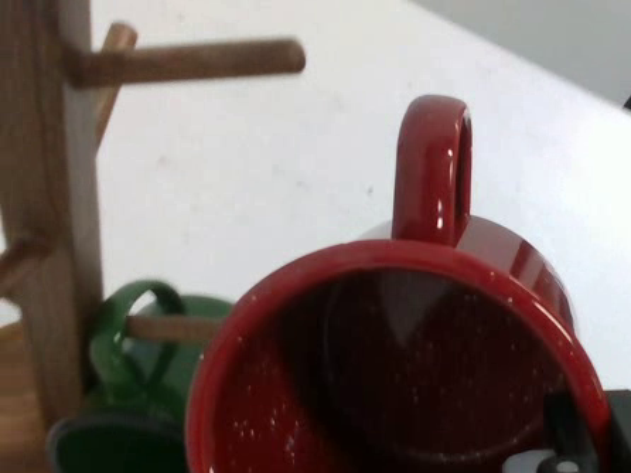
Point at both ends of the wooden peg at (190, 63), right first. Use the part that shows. (304, 55) and (68, 73)
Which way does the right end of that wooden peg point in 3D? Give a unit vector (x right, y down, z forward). [0.93, -0.04, -0.37]
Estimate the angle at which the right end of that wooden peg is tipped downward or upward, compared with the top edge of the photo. Upward by 4 degrees.
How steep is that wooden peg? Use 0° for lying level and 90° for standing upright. 31 degrees.
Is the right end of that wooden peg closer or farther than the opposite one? Closer.
